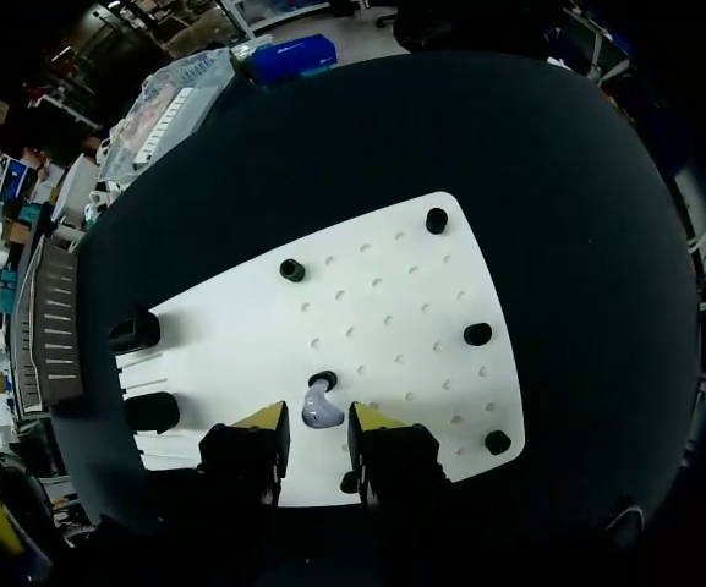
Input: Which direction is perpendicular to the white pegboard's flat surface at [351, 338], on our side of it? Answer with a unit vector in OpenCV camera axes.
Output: [-0.16, -0.16, -0.98]
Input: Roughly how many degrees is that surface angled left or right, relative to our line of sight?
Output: Left by 9 deg.
